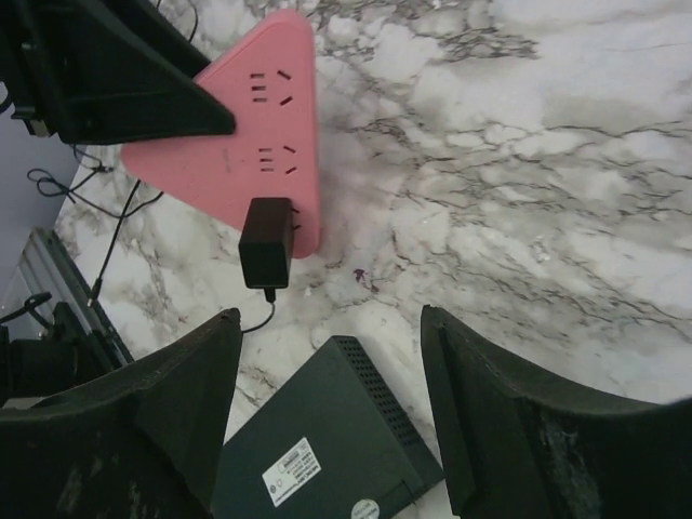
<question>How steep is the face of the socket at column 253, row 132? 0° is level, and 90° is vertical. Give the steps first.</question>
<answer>Normal (right, down, forward): x=0.03, y=0.60, z=-0.80
Up: x=-0.58, y=-0.18, z=-0.80
Result: 60 degrees</answer>
